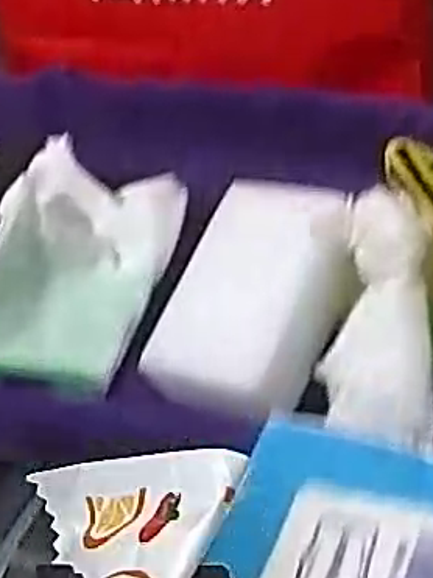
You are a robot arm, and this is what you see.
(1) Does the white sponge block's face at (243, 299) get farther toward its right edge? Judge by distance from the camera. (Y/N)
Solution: N
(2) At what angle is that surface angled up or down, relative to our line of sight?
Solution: 33 degrees up.
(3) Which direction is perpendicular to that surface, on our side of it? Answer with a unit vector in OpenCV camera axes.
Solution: x=-0.45, y=-0.50, z=-0.74
